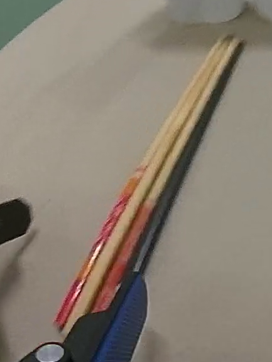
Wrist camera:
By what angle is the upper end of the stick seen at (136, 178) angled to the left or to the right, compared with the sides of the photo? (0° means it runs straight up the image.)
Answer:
To the right by 31 degrees
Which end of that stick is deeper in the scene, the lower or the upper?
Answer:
The upper end
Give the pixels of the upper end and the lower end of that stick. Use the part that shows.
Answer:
(228, 36) and (55, 326)
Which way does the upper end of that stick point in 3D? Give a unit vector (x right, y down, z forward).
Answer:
x=0.42, y=-0.71, z=0.56
